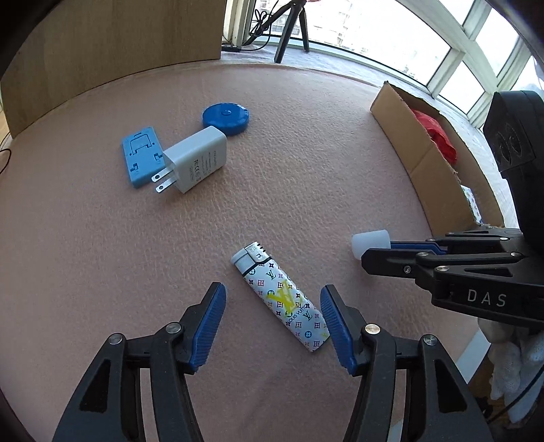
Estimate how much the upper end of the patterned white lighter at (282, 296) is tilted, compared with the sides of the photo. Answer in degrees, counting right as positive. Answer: -40
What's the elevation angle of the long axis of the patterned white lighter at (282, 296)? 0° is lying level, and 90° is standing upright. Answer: 0°
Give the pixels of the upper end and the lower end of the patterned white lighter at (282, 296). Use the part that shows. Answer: (243, 247) and (323, 343)
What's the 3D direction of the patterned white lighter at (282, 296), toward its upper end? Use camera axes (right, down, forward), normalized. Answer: [-0.63, -0.73, 0.26]
